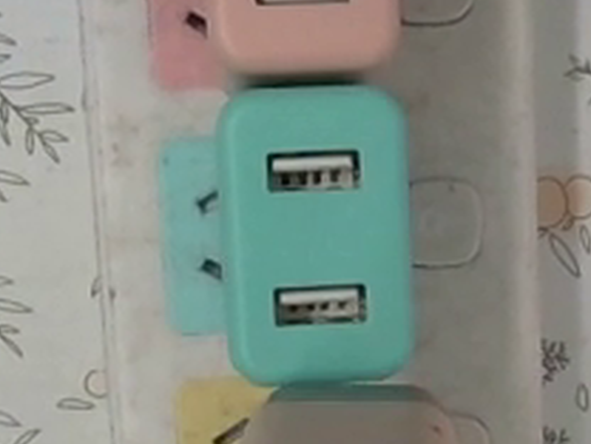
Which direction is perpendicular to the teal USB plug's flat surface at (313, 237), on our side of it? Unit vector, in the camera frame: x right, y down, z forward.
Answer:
x=0.02, y=0.01, z=-1.00
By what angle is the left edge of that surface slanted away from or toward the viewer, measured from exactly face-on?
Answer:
Toward by 2°.
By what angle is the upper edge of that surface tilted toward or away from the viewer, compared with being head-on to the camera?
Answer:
Toward by 1°.
